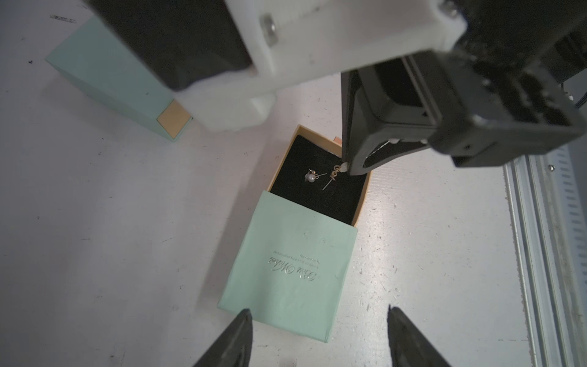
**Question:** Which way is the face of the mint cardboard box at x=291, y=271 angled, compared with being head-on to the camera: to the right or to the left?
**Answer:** to the right

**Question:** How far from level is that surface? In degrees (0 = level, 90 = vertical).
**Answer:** 1°

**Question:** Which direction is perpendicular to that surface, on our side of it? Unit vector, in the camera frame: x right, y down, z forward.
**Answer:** x=0.18, y=-0.25, z=-0.95

